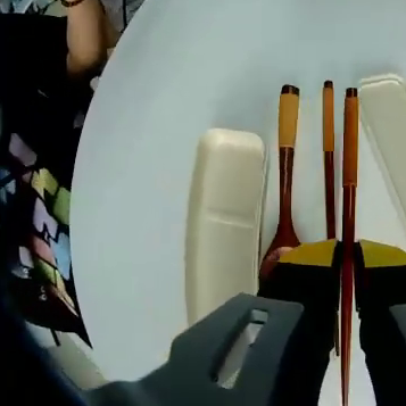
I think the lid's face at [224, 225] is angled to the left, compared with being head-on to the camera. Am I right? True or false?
true
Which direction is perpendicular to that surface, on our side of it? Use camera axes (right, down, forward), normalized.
(-0.38, -0.07, -0.92)
